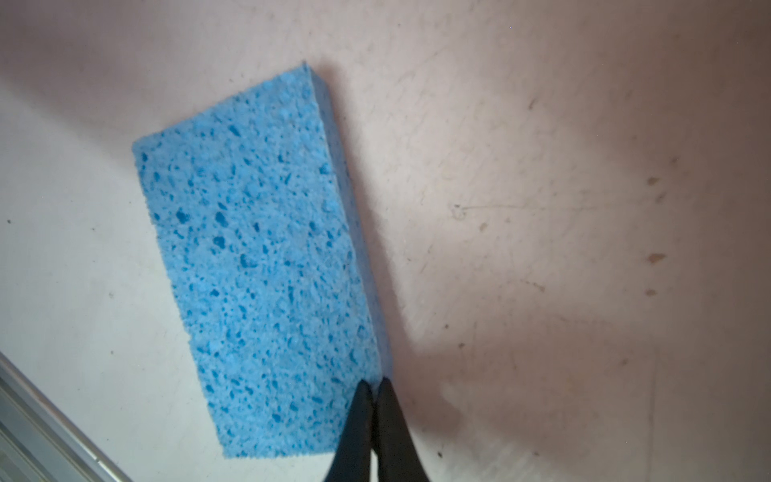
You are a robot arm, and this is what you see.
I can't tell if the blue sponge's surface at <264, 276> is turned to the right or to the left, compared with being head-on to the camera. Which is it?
to the left

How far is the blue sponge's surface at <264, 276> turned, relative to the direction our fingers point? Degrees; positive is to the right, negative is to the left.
-13

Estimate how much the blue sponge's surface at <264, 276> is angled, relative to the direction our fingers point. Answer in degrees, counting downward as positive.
-19

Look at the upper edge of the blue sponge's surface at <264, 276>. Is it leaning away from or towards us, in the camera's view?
towards us

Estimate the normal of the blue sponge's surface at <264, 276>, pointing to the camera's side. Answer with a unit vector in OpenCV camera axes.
x=-0.15, y=0.13, z=-0.98

